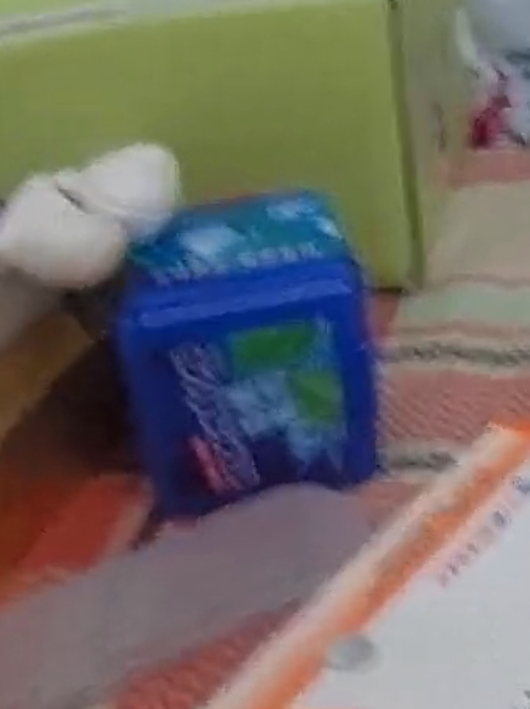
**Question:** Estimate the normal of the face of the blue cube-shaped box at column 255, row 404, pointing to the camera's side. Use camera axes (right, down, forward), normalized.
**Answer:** [0.07, 0.49, -0.87]

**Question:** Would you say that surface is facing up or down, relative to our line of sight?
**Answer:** Down

